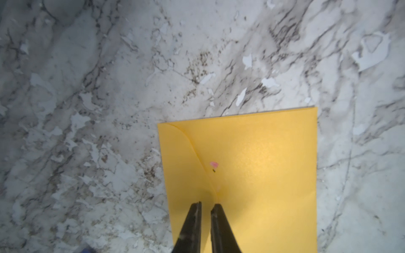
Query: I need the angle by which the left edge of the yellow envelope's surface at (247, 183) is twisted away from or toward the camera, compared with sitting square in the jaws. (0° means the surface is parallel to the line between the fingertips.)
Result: 0 degrees.
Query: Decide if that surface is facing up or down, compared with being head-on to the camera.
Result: Down.
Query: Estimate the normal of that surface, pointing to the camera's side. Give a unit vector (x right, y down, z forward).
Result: [-0.02, 0.12, -0.99]
